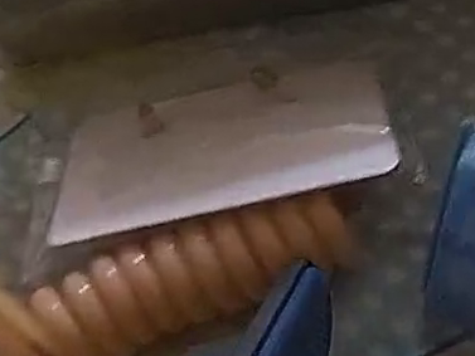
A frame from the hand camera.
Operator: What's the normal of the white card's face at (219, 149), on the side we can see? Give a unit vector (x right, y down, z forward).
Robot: x=-0.28, y=-0.76, z=-0.59
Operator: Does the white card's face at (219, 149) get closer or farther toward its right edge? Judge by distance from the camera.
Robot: closer
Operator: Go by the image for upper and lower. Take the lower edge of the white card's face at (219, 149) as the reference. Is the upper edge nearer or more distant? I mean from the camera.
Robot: more distant
